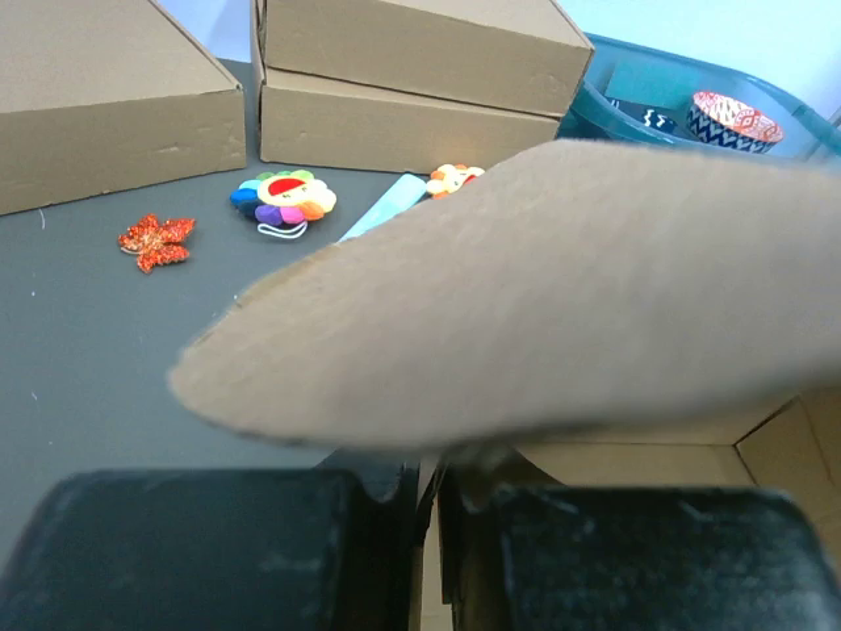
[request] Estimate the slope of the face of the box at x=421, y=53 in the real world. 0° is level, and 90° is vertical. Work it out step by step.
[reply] Normal (right, down, forward): [0.16, 0.67, -0.72]
Up: [0.24, -0.65, -0.72]
Result: 83 degrees
